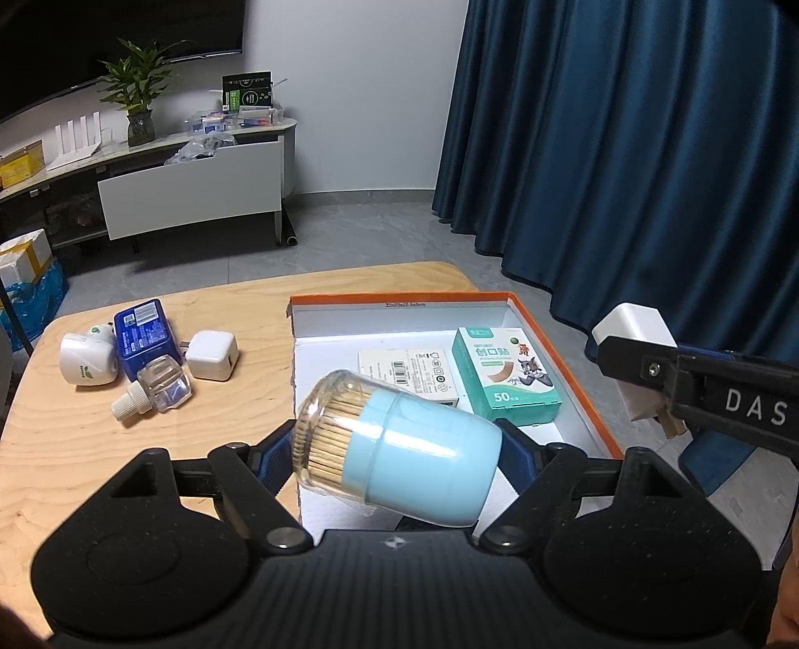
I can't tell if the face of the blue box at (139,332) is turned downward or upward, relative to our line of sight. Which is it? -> up
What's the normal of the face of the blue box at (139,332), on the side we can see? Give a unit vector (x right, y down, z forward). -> x=0.09, y=-0.79, z=-0.61
